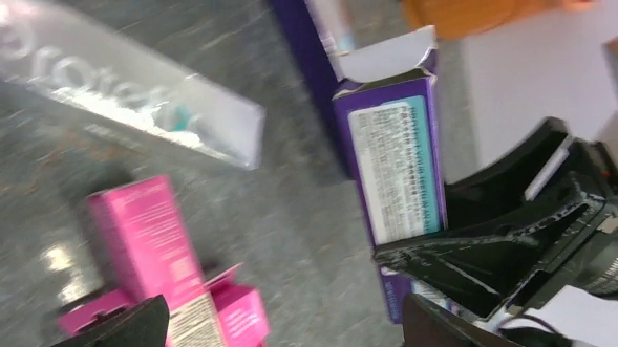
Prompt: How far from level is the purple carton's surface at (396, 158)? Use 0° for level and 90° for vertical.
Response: 73 degrees.

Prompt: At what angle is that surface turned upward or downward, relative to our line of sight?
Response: 29 degrees down.

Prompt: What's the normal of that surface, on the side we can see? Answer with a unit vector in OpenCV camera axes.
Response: [-0.22, 0.51, -0.83]

